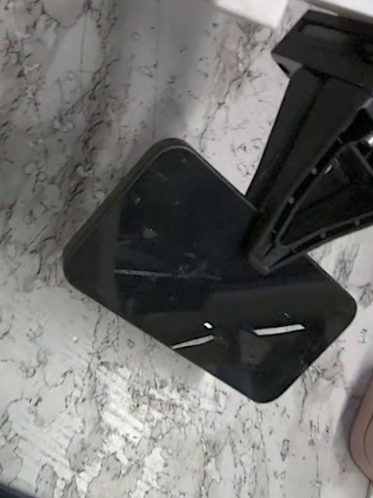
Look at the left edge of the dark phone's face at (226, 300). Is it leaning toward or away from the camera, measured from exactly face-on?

toward

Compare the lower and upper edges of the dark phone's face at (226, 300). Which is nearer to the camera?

upper

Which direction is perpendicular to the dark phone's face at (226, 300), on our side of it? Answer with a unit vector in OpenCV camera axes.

[0.52, 0.31, -0.79]

